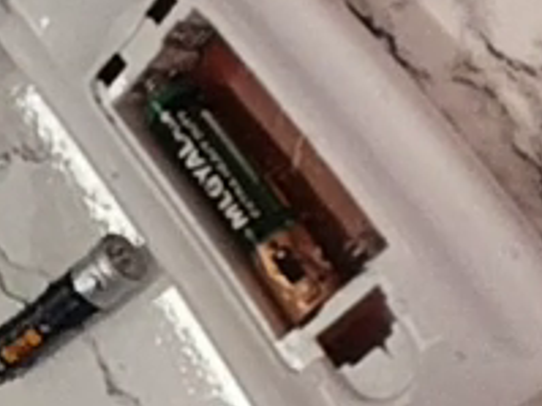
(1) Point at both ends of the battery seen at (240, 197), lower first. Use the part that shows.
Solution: (322, 309) and (154, 88)
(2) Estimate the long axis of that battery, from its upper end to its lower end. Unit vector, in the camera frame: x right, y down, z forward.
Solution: x=0.59, y=0.75, z=-0.28
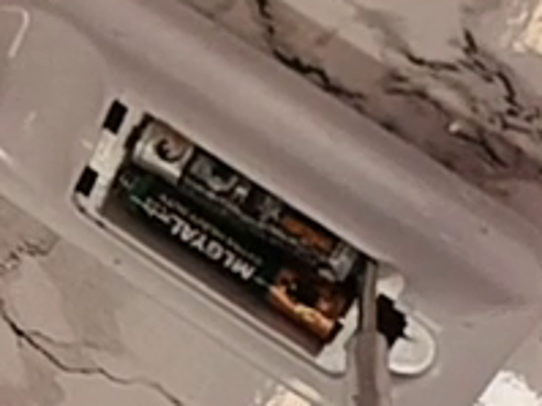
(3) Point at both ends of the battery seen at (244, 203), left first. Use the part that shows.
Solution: (135, 135) and (354, 270)
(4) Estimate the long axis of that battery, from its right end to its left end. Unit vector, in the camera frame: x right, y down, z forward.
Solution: x=-0.85, y=-0.52, z=0.10
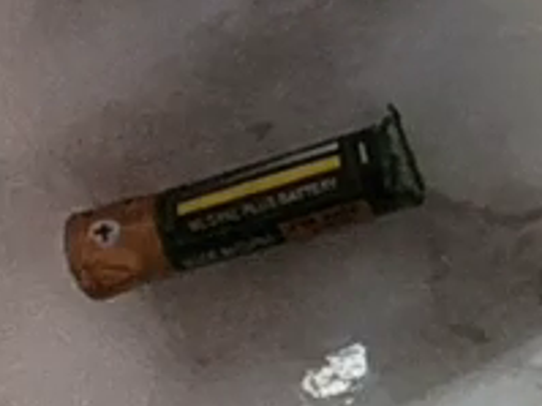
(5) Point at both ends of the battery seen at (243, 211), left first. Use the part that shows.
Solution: (67, 258) and (416, 162)
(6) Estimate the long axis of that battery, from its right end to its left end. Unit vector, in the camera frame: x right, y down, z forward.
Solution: x=-0.92, y=0.27, z=0.27
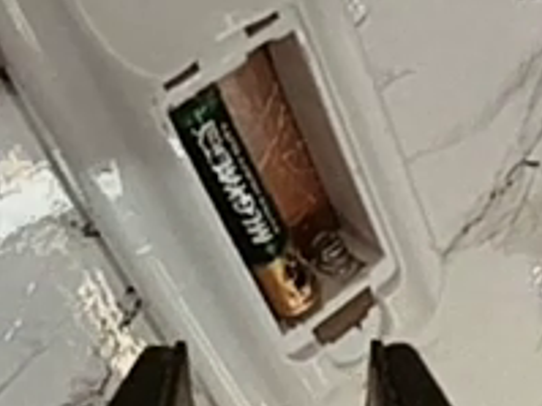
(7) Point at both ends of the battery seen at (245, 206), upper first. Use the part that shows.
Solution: (188, 96) and (304, 315)
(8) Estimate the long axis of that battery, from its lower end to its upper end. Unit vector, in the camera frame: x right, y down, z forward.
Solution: x=-0.37, y=-0.74, z=-0.56
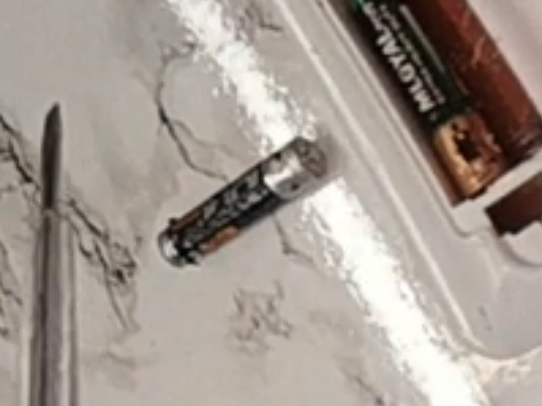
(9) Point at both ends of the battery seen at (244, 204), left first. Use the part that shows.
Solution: (165, 257) and (323, 149)
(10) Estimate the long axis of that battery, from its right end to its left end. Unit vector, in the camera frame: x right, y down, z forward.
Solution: x=-0.75, y=0.50, z=0.44
